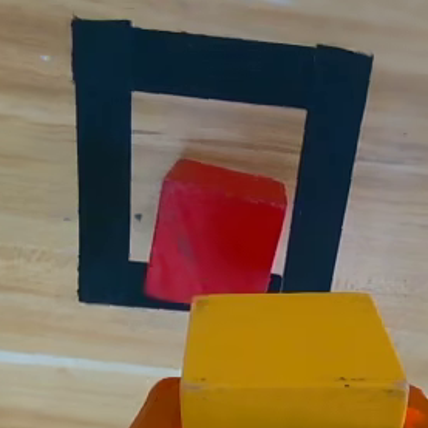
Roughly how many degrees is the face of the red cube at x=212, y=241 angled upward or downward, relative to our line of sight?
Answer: down by 18°
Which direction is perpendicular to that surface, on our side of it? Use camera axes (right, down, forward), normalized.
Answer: [-0.11, 0.27, -0.96]
